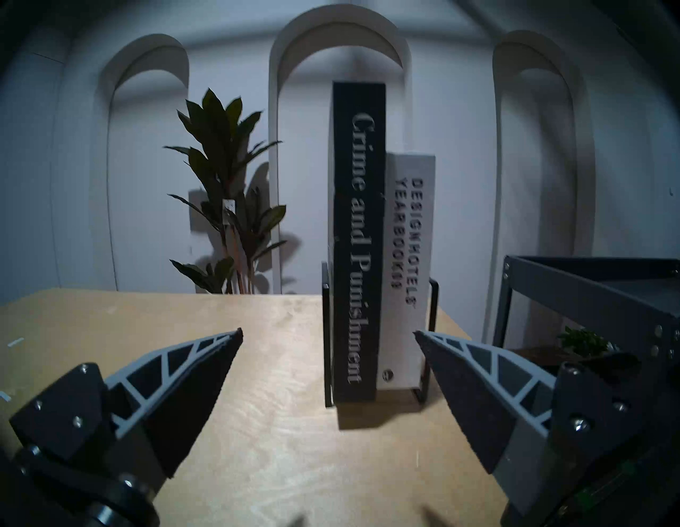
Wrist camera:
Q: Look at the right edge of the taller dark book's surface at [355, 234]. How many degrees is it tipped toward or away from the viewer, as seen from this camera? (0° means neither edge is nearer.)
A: away from the viewer by 9°
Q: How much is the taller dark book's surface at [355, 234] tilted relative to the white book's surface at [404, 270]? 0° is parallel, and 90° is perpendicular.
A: 1°
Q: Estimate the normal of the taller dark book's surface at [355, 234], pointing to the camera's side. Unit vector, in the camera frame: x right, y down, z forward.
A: [0.10, 0.19, -0.98]
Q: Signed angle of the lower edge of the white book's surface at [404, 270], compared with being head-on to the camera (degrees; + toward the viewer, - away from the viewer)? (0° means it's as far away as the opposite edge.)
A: -13
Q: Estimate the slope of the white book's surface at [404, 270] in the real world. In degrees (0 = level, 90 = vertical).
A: 90°
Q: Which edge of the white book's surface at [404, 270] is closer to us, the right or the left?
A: the left edge
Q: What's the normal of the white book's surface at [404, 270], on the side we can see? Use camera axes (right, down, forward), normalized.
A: [0.08, 0.19, -0.98]
